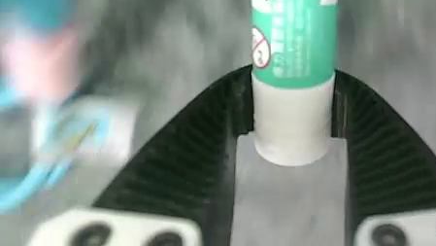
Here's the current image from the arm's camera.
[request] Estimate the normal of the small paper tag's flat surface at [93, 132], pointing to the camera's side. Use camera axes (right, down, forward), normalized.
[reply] (-0.17, 0.69, -0.71)
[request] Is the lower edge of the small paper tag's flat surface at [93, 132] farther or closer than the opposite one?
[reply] Farther.
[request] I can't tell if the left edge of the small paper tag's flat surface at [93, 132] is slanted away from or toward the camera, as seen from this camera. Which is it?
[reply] Away.
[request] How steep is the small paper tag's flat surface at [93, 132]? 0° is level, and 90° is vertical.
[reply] 2 deg.
